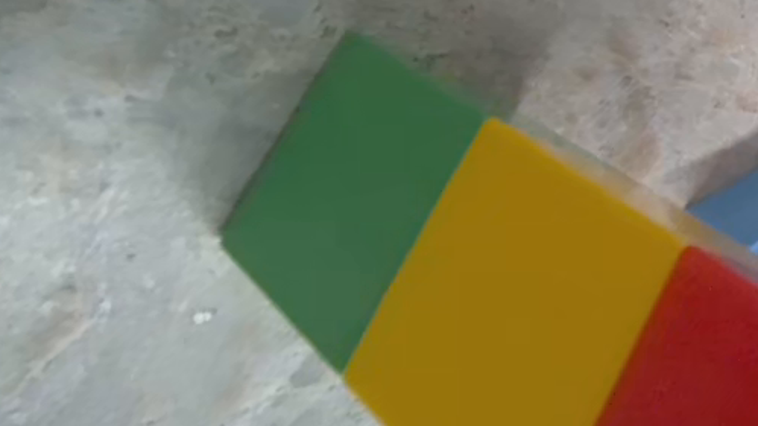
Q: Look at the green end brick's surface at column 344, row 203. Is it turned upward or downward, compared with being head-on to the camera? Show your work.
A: Normal (right, down, forward): (-0.74, -0.27, -0.61)
Result: Upward.
